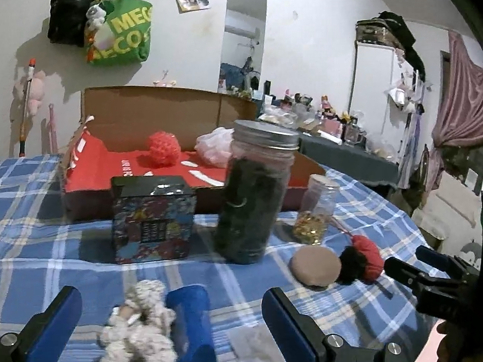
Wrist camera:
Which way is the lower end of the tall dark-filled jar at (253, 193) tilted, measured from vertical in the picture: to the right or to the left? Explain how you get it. Ends: lower (234, 262); upper (268, 123)
Result: Left.
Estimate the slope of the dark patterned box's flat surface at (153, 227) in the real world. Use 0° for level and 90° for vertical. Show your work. Normal (right, down, forward): (0.49, 0.40, -0.77)
Up: (0.22, -0.91, -0.35)
Result: 90 degrees.
